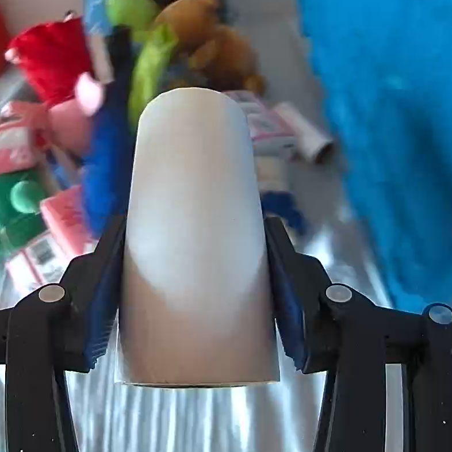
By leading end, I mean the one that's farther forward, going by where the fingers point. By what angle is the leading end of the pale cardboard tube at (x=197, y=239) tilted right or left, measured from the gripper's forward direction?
Left by 2 degrees
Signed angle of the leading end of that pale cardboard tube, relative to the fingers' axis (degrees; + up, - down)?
36
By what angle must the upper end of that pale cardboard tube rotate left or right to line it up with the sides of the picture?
Turn it right by 2 degrees
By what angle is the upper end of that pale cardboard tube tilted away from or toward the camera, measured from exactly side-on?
Away by 26 degrees
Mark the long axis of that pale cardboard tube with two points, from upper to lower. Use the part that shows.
(x=193, y=88) and (x=201, y=388)
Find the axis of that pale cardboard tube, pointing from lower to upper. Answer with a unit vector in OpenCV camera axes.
x=-0.07, y=-0.91, z=0.40
